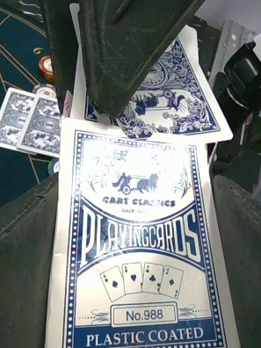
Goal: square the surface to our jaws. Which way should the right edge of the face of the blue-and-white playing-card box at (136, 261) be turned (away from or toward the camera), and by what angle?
turn it toward the camera by 15°
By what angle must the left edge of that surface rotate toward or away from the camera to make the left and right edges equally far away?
turn it away from the camera by 14°
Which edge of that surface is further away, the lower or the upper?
the upper edge
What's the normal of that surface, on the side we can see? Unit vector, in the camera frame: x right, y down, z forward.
x=0.22, y=-0.39, z=-0.89
